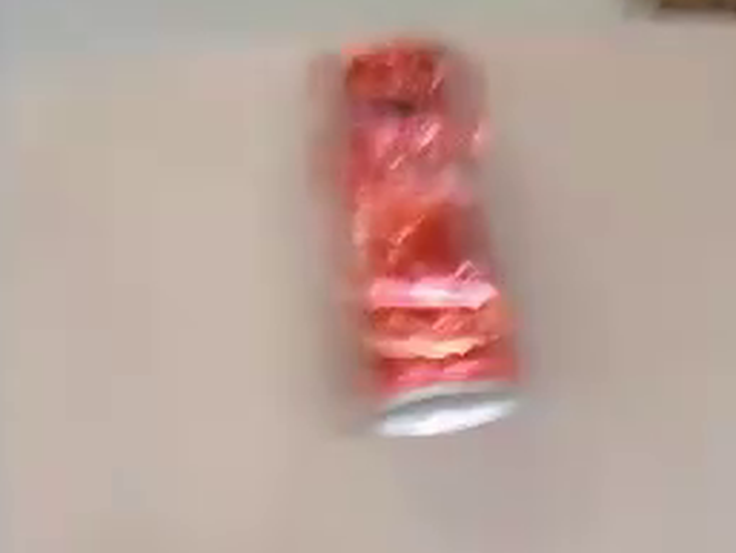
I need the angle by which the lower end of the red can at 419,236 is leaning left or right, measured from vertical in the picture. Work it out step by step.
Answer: Ends: lower 444,431; upper 403,40
Result: right by 6°
